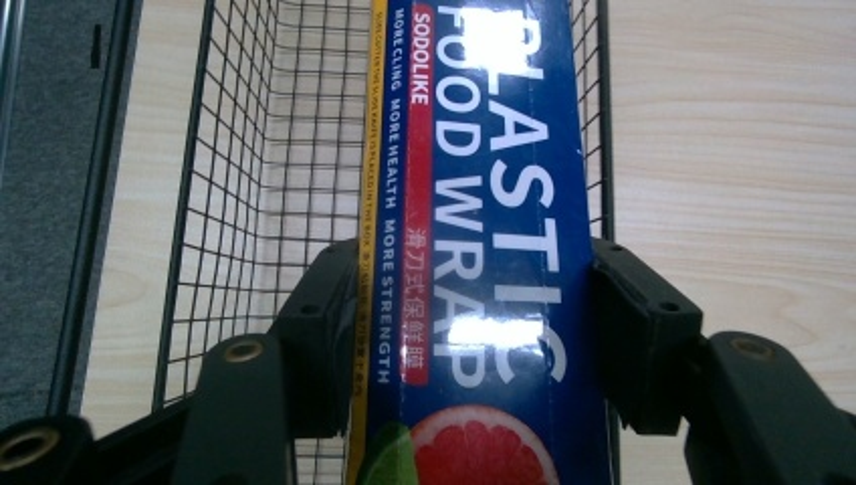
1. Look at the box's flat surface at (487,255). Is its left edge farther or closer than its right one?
Closer.
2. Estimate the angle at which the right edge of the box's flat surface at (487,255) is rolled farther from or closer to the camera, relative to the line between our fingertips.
9° farther.
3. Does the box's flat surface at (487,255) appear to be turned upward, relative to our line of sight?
Yep.
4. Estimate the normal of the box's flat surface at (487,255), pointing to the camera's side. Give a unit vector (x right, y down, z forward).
x=0.16, y=-0.29, z=-0.94
